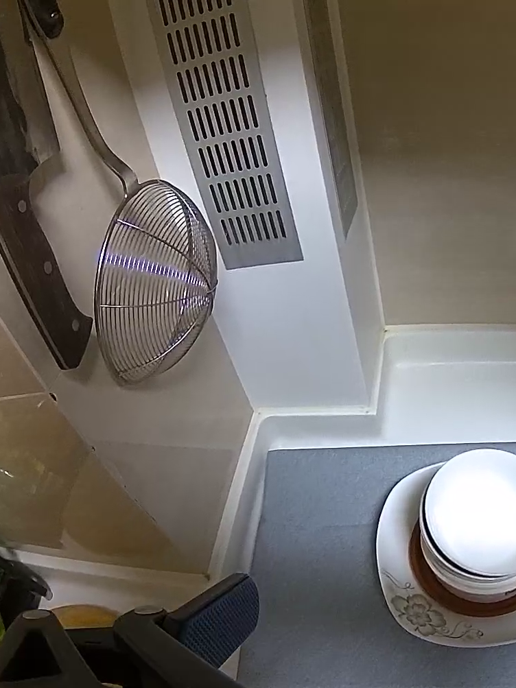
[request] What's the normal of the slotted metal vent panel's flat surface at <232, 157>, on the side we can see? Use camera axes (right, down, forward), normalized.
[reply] [-0.23, 0.66, -0.71]
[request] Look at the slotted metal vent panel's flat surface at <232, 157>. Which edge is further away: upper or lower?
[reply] Lower
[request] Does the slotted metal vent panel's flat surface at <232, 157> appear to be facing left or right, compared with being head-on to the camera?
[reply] Left
